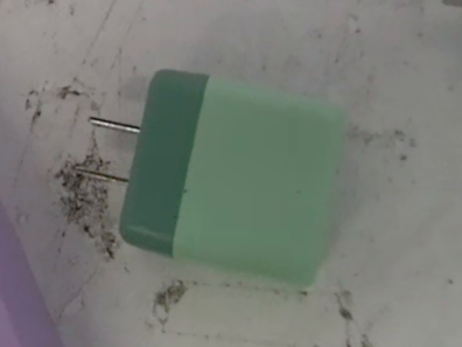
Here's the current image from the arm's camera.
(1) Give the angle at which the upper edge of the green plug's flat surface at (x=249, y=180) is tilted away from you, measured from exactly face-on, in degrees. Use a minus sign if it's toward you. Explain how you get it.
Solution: Normal (right, down, forward): x=-0.02, y=-0.13, z=-0.99
Result: 7
